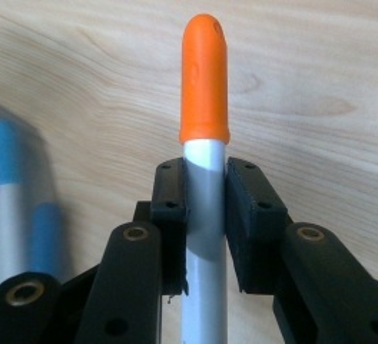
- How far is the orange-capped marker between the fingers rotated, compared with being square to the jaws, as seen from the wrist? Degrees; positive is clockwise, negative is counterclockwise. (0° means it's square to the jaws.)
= 0
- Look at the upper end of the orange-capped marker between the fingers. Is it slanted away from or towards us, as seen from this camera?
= Away.
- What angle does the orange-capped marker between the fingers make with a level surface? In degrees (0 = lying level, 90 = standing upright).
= 5 deg.
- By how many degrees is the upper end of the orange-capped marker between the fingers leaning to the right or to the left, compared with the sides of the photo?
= 0 deg.
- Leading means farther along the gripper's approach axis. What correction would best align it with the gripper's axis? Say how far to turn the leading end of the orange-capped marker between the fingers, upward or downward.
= Turn it down by 66 deg.
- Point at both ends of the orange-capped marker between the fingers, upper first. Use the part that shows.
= 205,14 and 205,143
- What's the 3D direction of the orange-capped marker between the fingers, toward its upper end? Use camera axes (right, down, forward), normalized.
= x=0.00, y=-0.99, z=0.11
